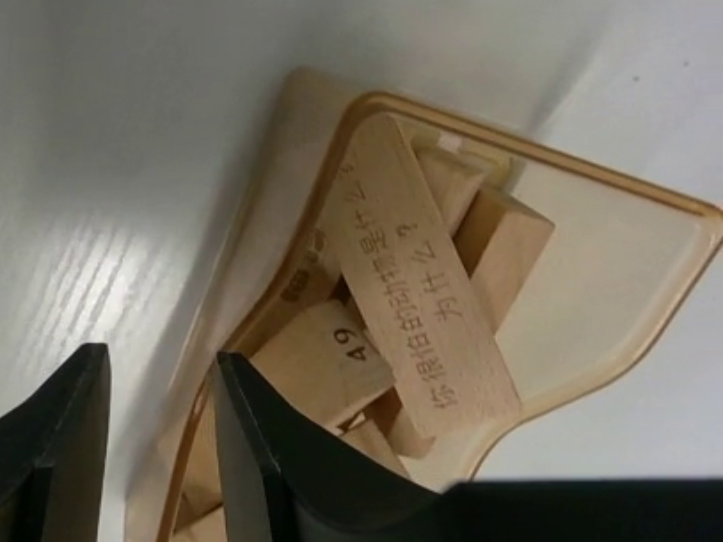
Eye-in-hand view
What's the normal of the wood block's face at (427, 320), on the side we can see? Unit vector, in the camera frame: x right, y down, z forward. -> [0.21, 0.26, -0.94]
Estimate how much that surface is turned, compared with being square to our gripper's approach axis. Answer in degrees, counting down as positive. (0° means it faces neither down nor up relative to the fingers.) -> -34
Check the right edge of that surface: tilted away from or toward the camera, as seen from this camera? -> Away.
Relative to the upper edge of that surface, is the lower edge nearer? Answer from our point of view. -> No.
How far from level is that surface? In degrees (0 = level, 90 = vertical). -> 11 deg.
